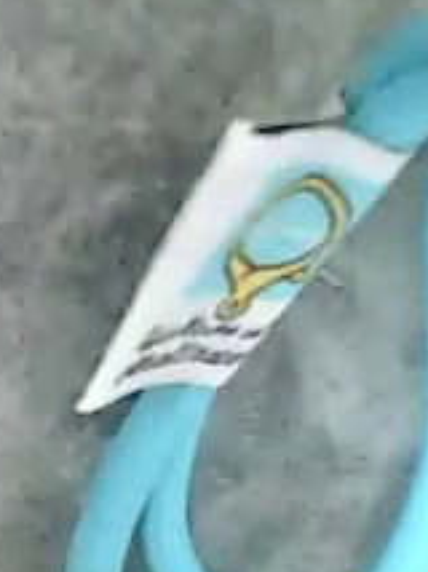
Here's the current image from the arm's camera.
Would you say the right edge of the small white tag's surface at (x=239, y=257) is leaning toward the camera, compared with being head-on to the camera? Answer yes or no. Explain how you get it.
Normal (right, down, forward): [0.37, 0.65, -0.67]
Result: no
